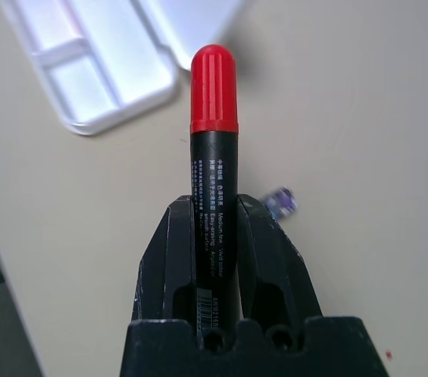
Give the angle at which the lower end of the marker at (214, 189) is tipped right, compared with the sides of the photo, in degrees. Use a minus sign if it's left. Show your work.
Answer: Ends: lower (216, 333); upper (211, 45)
Result: 1
